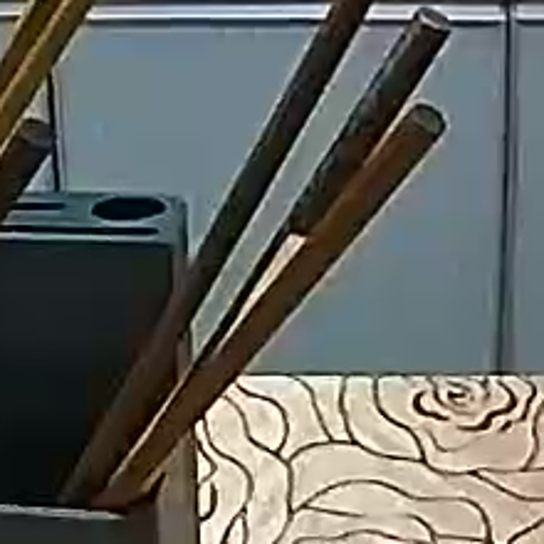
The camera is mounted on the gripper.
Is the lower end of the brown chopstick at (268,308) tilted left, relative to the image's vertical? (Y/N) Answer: Y
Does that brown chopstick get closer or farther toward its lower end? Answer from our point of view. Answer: farther
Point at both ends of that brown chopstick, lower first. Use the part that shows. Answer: (101,510) and (433,103)
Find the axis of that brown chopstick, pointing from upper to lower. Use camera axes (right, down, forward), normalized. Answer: (-0.49, 0.61, 0.62)
